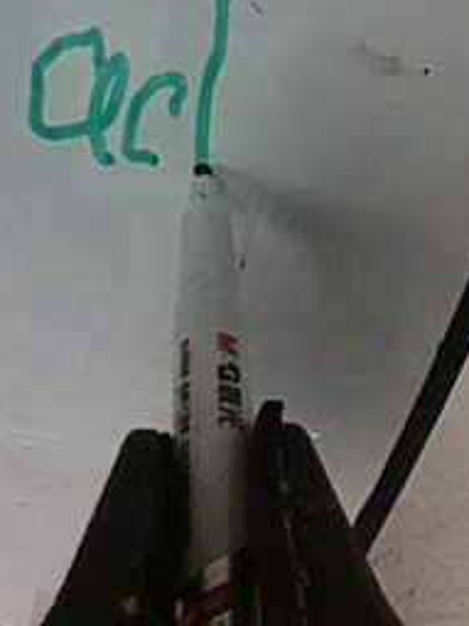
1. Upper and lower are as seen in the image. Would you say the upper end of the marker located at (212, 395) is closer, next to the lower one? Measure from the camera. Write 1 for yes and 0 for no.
0
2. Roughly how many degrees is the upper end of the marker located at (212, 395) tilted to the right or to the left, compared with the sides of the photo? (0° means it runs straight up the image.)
2 degrees to the left
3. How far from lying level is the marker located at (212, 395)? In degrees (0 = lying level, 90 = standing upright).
28 degrees
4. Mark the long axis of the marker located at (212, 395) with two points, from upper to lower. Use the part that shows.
(204, 165) and (221, 624)
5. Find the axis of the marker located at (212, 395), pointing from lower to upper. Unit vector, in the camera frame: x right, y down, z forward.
(-0.05, -0.63, 0.77)
